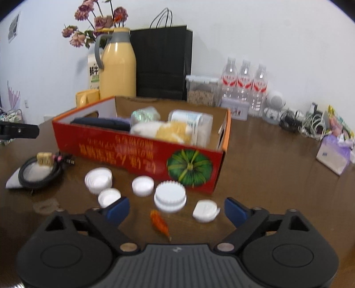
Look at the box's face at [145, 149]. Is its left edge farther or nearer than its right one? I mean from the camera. Farther
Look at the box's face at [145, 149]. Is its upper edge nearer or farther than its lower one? Nearer
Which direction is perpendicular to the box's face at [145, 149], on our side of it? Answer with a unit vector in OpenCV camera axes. [-0.30, 0.46, -0.84]
